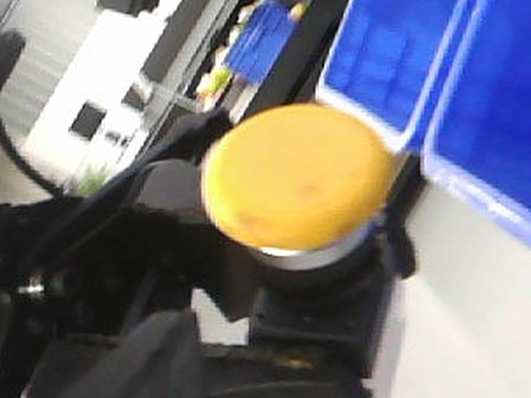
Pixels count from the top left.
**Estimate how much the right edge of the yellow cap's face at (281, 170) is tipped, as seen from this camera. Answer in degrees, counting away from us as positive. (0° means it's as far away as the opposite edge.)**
-11

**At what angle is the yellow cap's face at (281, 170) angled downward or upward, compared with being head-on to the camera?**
upward by 43°

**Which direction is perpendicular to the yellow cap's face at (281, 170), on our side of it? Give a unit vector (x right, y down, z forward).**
x=-0.15, y=-0.65, z=-0.74

